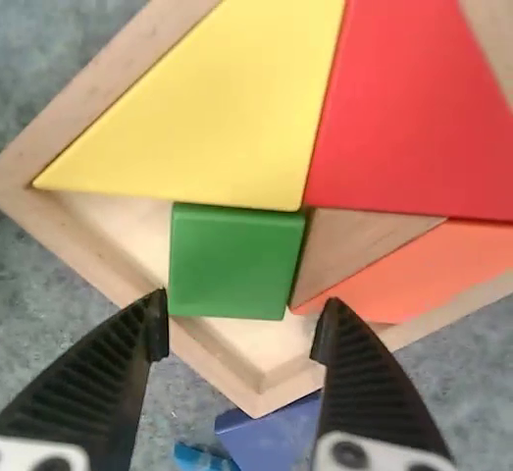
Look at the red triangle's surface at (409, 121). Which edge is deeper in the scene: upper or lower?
The lower edge
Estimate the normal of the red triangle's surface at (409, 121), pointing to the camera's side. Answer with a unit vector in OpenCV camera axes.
x=0.06, y=0.53, z=-0.85
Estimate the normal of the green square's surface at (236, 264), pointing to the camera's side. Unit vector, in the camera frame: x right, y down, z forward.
x=0.09, y=0.49, z=-0.86
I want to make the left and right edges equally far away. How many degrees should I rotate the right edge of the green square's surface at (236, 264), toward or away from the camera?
Turn it 4 degrees toward the camera
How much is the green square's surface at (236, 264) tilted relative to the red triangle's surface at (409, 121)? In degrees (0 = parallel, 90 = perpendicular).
3 degrees
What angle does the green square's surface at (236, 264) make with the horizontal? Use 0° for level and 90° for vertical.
5 degrees
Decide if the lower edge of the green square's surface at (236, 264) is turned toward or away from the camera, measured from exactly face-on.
Away from the camera
